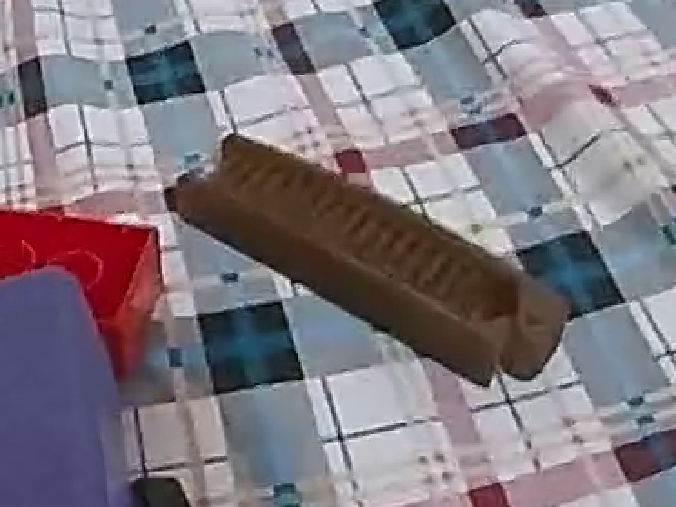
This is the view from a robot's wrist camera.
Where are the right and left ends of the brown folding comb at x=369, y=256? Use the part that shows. x=548, y=359 and x=186, y=155
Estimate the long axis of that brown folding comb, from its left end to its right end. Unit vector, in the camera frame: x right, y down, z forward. [0.80, 0.44, -0.41]
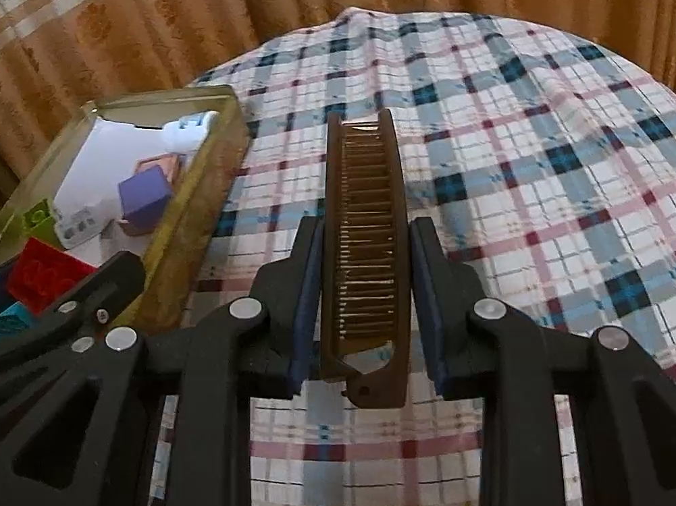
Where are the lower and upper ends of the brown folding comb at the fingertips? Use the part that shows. x=366, y=408 and x=365, y=110
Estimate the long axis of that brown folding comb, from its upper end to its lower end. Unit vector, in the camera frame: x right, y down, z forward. [-0.03, 0.93, -0.37]
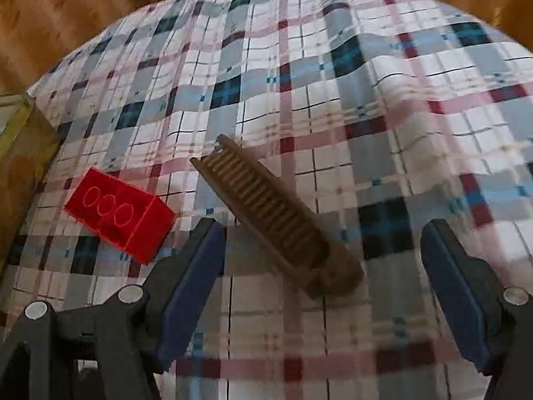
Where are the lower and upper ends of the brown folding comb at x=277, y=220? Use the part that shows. x=350, y=292 and x=208, y=143
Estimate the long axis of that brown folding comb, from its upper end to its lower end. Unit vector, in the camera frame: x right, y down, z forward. [0.56, 0.59, -0.57]
